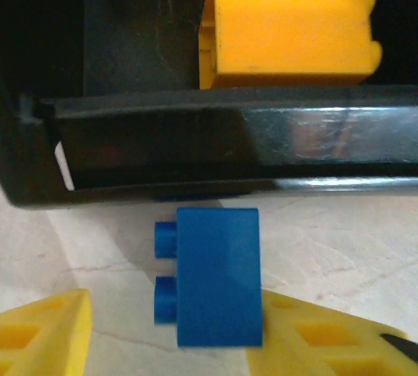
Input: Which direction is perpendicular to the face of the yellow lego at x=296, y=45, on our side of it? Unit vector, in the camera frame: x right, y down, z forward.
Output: x=0.15, y=-0.11, z=-0.98
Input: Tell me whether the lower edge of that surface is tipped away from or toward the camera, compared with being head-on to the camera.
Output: Toward the camera
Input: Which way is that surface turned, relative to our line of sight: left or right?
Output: Right
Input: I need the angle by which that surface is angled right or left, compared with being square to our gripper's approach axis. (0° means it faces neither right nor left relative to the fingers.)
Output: 0 degrees
